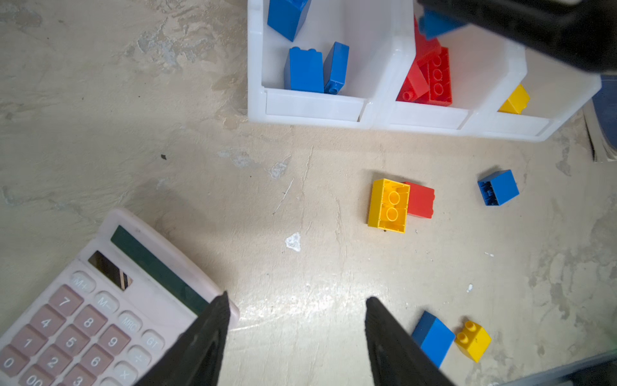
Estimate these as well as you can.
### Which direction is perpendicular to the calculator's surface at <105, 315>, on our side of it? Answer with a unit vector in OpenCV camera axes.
[0.19, 0.02, -0.98]

